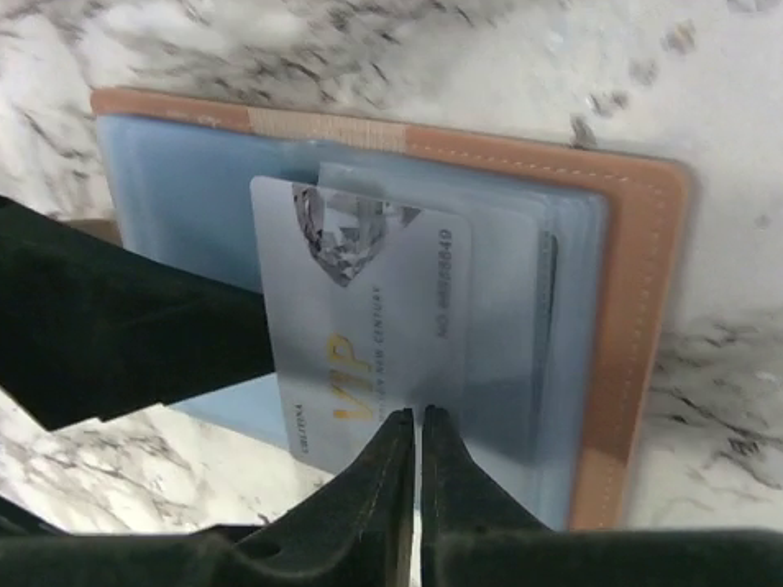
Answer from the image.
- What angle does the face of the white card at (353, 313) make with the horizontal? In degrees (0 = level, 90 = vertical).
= 4°
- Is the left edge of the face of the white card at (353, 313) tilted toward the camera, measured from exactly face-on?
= no
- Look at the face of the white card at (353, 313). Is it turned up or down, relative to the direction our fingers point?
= up
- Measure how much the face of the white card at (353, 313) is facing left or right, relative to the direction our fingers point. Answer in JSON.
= {"direction": "left", "degrees": 27}
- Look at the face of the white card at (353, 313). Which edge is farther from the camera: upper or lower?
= lower
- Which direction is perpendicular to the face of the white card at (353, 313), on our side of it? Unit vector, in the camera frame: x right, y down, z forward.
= x=-0.49, y=0.42, z=-0.76
